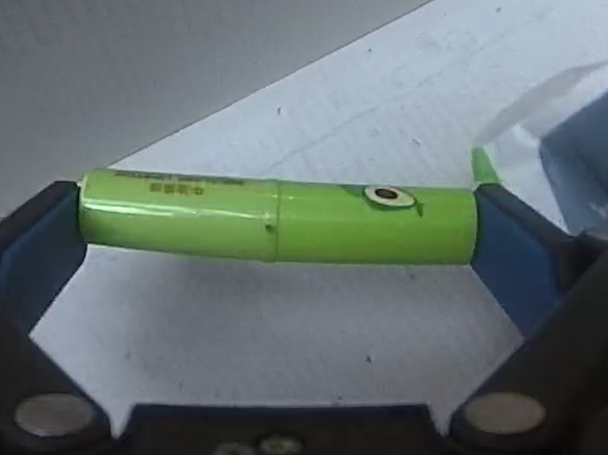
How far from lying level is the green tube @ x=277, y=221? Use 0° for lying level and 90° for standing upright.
0°
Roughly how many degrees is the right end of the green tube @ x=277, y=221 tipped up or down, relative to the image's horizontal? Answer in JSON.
{"direction": "down", "degrees": 4}
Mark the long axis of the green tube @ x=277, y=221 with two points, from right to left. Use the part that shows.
x=475, y=229 and x=79, y=204
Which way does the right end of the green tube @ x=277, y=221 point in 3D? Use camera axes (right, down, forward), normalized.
(1.00, 0.06, 0.02)
